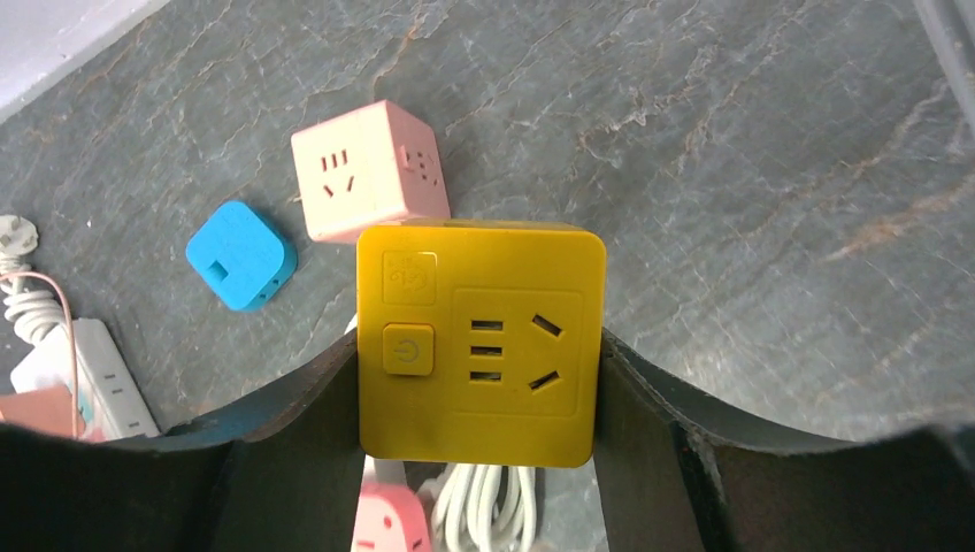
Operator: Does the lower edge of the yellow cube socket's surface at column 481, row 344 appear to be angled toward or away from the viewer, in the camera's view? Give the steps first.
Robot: Normal (right, down, forward): [-0.02, 0.15, -0.99]
Result: away
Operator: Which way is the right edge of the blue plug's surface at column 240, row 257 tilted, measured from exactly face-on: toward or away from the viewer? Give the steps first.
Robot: Normal (right, down, forward): [-0.20, -0.11, -0.97]
Result: toward
